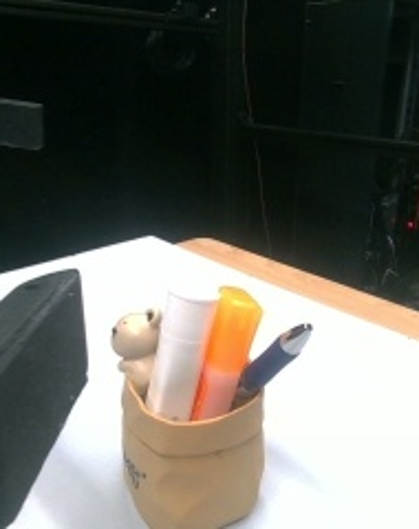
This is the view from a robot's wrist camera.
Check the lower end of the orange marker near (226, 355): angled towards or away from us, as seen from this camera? away
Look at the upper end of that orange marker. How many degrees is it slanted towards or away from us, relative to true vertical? 9 degrees away
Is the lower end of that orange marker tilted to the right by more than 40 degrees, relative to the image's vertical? no
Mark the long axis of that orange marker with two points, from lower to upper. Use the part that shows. (205, 424) and (245, 289)
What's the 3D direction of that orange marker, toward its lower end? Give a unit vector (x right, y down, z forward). [-0.26, 0.94, 0.22]
